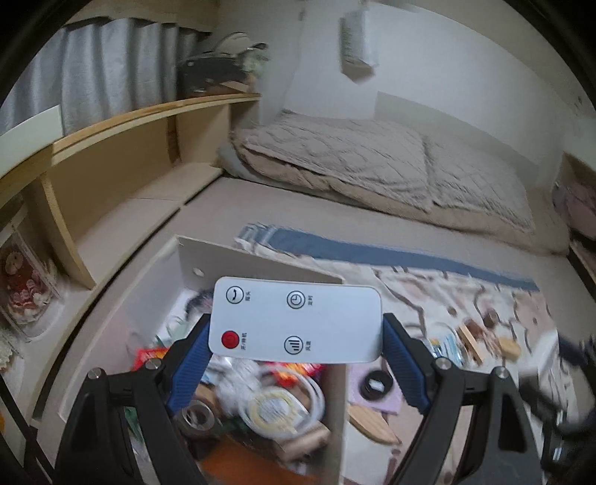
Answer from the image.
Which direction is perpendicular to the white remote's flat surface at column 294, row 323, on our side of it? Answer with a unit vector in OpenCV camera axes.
x=0.05, y=-0.42, z=-0.91
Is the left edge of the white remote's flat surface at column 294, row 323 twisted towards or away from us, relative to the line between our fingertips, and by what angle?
2° towards us.
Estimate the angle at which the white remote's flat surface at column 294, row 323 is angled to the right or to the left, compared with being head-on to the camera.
2° to the right.
